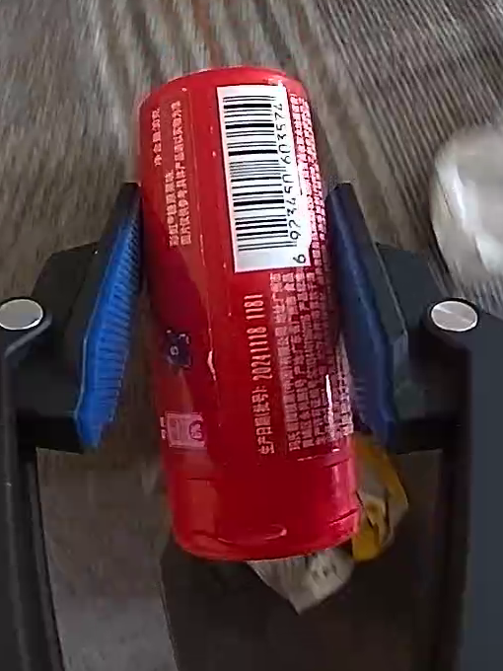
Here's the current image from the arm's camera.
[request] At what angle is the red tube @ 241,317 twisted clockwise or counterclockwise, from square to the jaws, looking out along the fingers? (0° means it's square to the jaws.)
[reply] 7 degrees counterclockwise
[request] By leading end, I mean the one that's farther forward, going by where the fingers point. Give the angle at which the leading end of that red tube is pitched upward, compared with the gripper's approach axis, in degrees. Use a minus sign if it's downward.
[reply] 50
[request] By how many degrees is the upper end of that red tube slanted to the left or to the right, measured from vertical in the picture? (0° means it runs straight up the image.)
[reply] 5 degrees to the left
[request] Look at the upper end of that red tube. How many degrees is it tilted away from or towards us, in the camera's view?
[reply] 1 degree towards us
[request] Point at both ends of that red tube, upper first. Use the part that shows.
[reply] 220,69 and 265,558
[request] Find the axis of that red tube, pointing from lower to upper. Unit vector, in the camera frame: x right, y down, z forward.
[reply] x=-0.09, y=-0.99, z=-0.04
